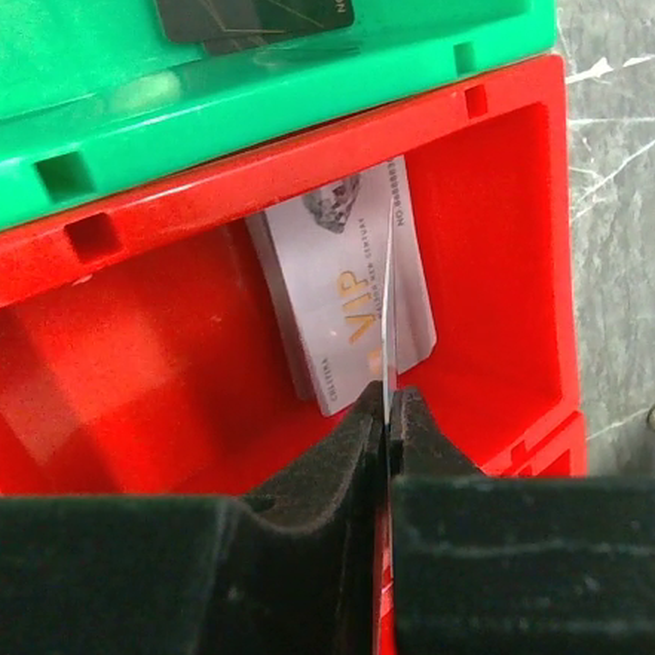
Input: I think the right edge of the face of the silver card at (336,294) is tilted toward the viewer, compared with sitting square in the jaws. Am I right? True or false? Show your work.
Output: Normal (right, down, forward): (0.51, 0.29, -0.81)
Line between the fingertips: (0.99, 0.01, -0.15)
Result: False.
